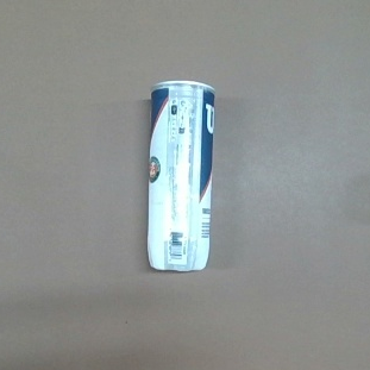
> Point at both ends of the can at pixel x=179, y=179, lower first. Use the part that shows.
x=177, y=270 and x=182, y=80
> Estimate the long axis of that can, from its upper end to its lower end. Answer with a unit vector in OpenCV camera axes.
(-0.03, 1.00, -0.04)
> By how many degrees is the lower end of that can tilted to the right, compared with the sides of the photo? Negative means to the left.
-2
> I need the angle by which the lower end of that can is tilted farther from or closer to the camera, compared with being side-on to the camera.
3 degrees closer
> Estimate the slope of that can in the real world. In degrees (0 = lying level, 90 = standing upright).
2 degrees
